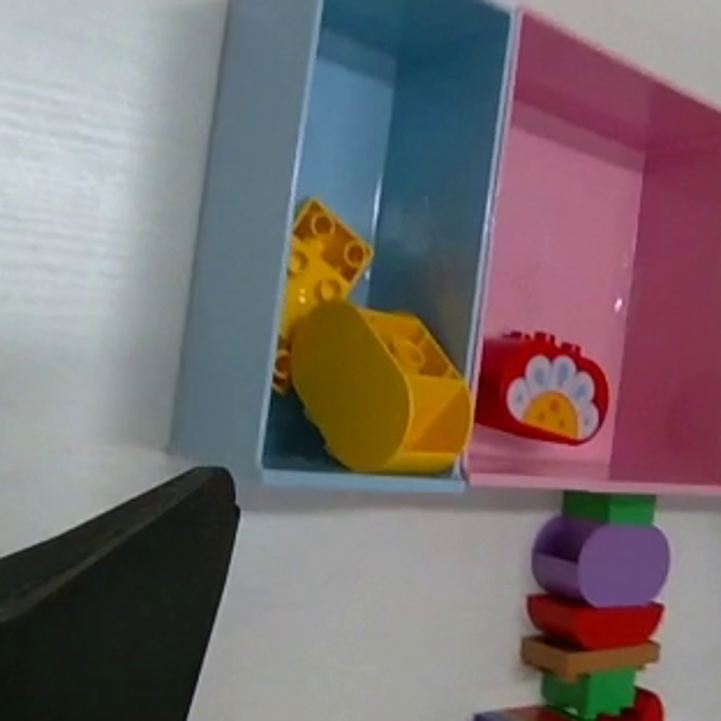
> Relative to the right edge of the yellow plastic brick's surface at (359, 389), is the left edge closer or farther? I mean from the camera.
Farther.
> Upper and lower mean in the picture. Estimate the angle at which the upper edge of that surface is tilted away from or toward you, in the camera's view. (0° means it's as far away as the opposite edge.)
10° away.
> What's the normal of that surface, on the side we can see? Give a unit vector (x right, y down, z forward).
(-0.70, -0.15, -0.70)
